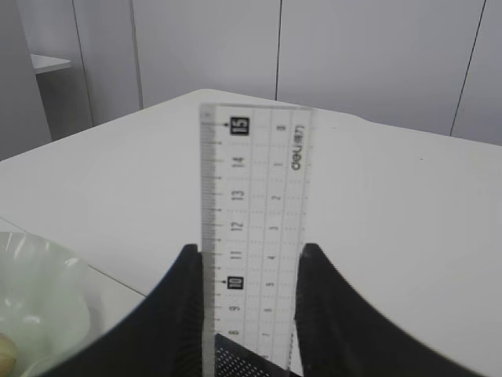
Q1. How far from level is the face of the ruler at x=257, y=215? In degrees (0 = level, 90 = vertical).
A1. 89 deg

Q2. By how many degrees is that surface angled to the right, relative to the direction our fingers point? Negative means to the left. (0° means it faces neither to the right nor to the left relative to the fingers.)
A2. -2

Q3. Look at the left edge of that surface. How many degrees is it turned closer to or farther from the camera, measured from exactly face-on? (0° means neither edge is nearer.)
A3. 0 deg

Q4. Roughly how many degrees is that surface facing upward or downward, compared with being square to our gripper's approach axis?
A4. 4 deg downward

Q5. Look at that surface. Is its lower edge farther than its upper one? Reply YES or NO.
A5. YES

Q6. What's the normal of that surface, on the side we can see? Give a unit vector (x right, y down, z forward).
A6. [-0.02, 0.51, -0.86]

